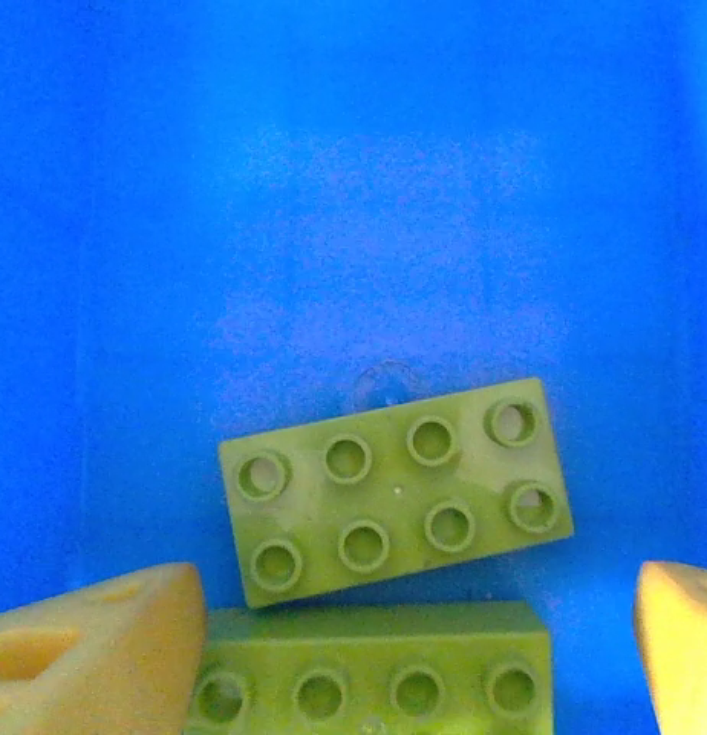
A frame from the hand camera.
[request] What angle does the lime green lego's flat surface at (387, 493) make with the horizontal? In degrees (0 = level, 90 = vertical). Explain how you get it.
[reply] Normal (right, down, forward): [-0.02, -0.07, -1.00]
Up: [-0.04, -0.09, -0.99]
Result: 2°
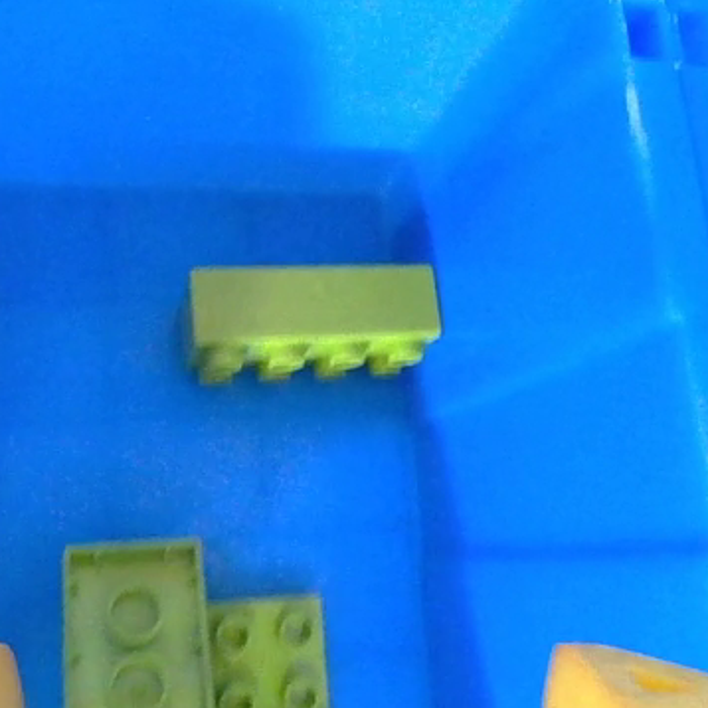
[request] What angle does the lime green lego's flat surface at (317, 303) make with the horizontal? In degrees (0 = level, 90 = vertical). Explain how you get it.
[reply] Normal (right, down, forward): [0.28, -0.29, -0.92]
Up: [0.30, -0.25, -0.92]
Result: 2°
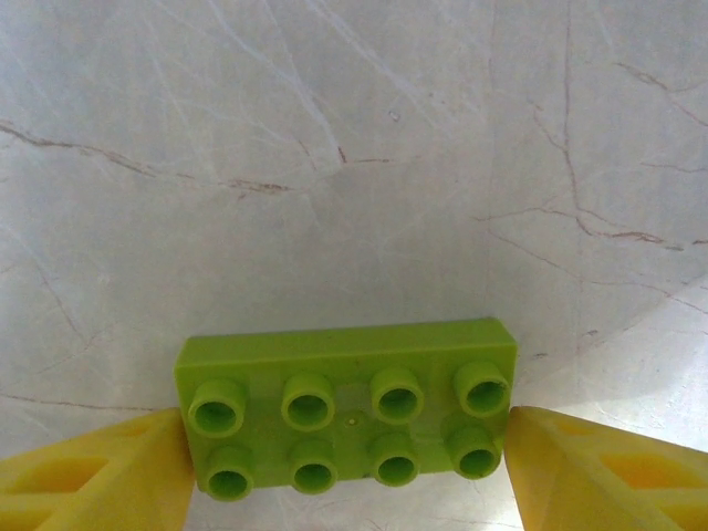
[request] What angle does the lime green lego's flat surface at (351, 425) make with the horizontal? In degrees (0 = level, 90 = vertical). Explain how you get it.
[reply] Normal (right, down, forward): [0.10, 0.36, -0.93]
Up: [0.10, 0.38, -0.92]
Result: 1°
